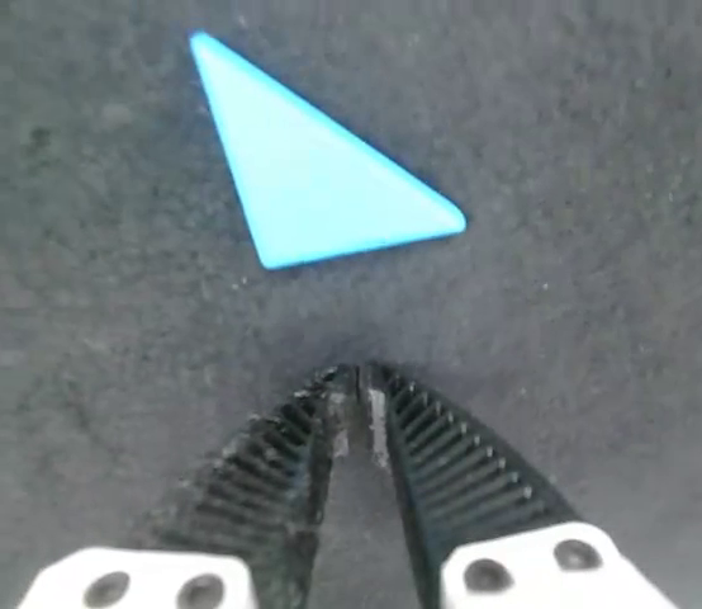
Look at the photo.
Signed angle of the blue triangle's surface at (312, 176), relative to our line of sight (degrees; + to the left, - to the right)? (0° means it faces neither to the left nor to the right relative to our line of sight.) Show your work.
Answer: Normal (right, down, forward): x=0.06, y=0.39, z=-0.92
Result: 0
